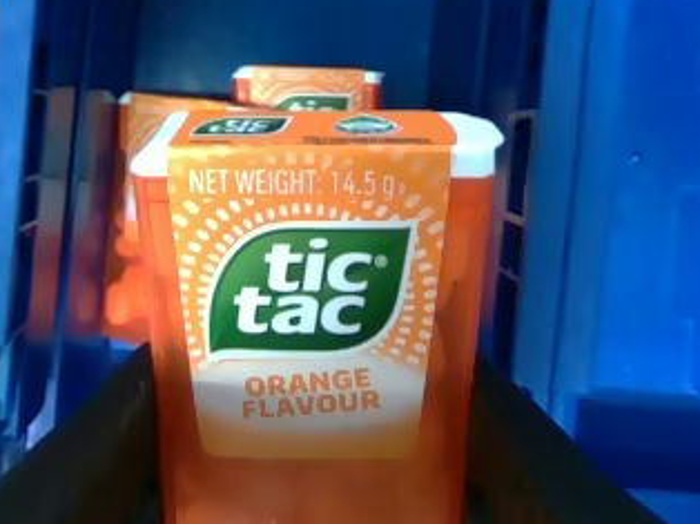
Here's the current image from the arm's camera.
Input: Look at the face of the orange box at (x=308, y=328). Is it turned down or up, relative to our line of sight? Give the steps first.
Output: Normal (right, down, forward): (0.07, 0.38, -0.92)
Result: down
